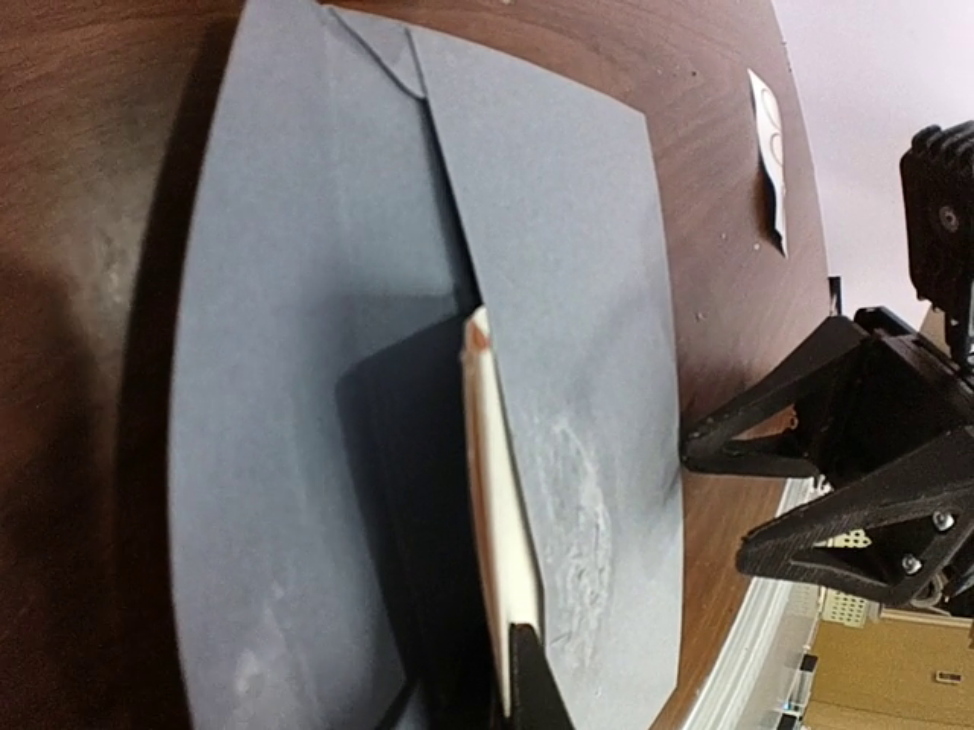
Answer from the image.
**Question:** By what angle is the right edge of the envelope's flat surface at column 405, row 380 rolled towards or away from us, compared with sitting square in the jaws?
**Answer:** away by 48°

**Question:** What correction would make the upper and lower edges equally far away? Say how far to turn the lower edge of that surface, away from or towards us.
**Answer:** turn it towards us by 1°

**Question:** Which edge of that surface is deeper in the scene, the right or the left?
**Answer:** right

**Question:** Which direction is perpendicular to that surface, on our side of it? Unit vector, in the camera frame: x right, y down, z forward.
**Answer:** [0.72, 0.00, -0.70]

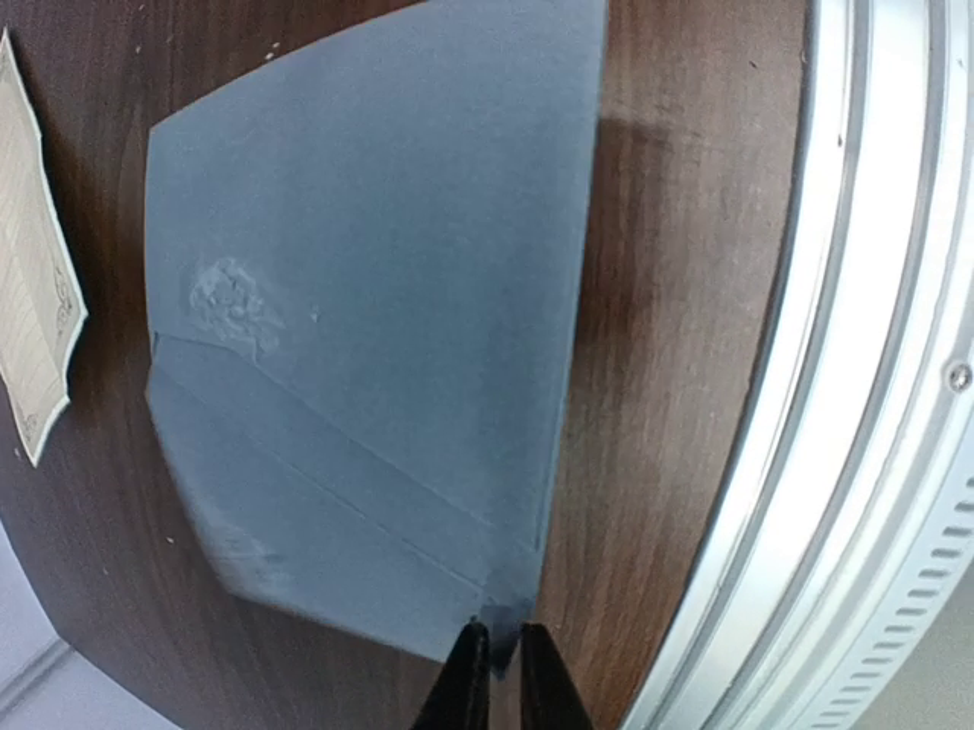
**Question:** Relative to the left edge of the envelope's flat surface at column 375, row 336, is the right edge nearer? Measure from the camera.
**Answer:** yep

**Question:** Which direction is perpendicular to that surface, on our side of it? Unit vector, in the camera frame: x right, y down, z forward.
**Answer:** [-0.28, 0.32, -0.91]

